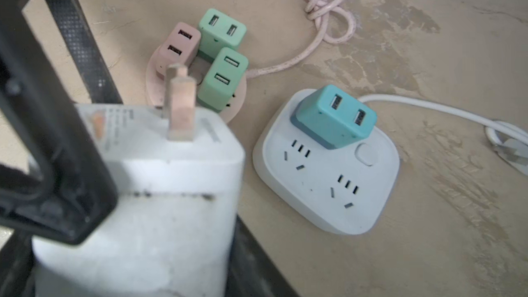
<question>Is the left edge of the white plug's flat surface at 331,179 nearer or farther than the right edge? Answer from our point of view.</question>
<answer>nearer</answer>
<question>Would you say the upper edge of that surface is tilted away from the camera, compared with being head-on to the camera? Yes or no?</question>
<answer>yes</answer>
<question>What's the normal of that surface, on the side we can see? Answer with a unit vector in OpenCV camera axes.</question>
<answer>x=0.36, y=-0.21, z=-0.91</answer>
